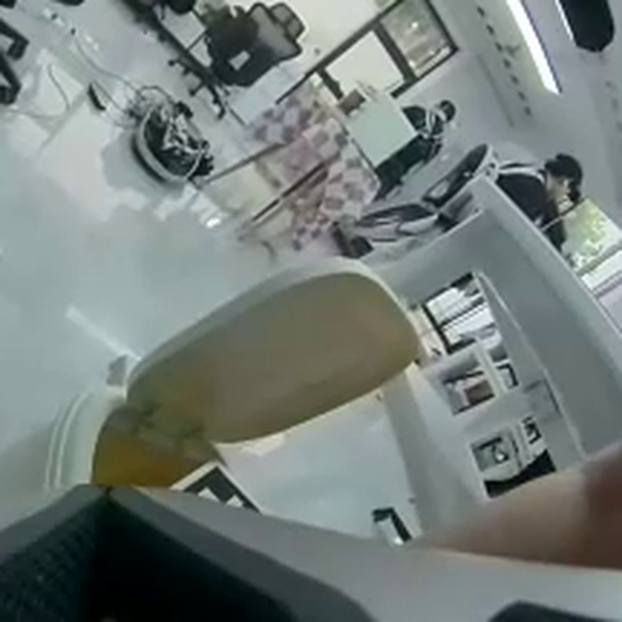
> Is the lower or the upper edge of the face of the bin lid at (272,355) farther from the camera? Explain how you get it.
Normal (right, down, forward): x=0.23, y=0.76, z=-0.61
Result: The lower edge.
